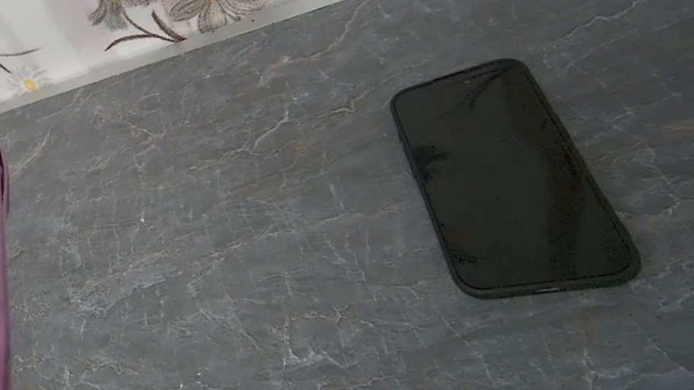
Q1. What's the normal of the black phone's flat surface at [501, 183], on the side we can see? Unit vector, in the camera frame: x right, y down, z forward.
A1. [-0.24, -0.47, -0.85]

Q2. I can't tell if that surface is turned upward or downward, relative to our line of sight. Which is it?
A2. up

